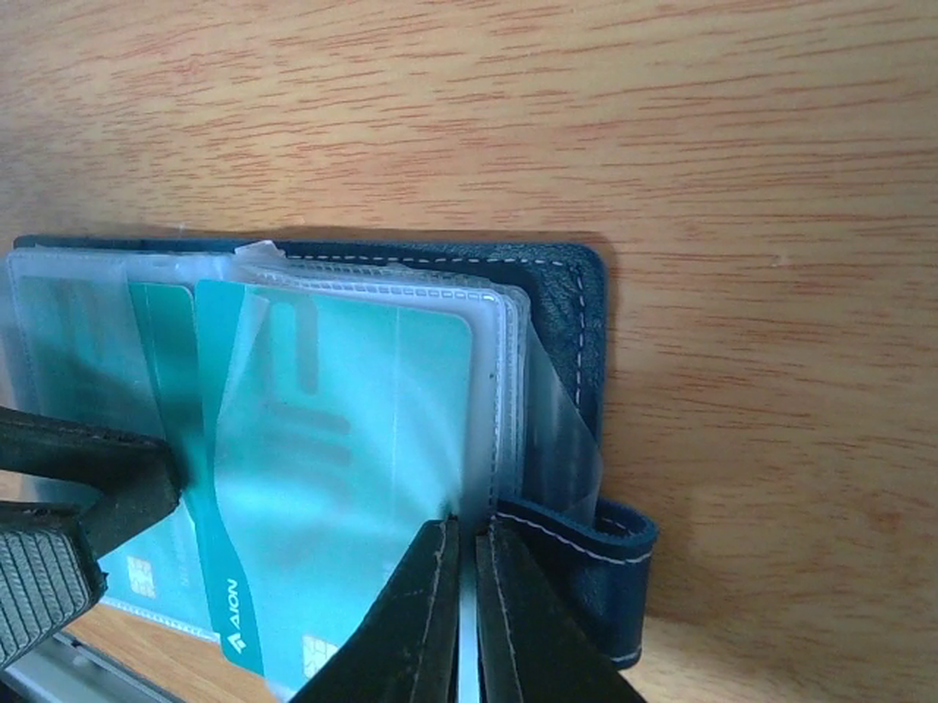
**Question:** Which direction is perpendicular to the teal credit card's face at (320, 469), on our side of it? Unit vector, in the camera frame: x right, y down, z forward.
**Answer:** x=-0.42, y=0.21, z=-0.88

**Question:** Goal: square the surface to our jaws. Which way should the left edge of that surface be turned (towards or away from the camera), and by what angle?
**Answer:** Turn it towards the camera by 25°.

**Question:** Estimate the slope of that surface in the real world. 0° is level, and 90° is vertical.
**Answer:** 3°.

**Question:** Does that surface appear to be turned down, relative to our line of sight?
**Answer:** Yes.

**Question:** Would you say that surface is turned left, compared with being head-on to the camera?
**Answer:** Yes.

